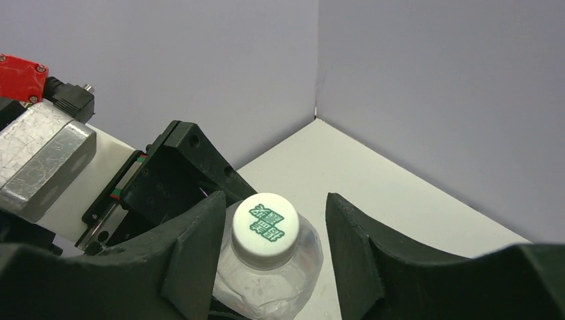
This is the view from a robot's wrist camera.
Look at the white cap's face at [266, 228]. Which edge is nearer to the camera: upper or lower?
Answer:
lower
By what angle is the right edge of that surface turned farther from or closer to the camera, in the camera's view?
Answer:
0 deg
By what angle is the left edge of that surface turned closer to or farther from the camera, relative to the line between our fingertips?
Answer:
closer by 2 deg
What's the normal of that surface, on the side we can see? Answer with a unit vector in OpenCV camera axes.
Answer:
(0.05, -0.54, -0.84)
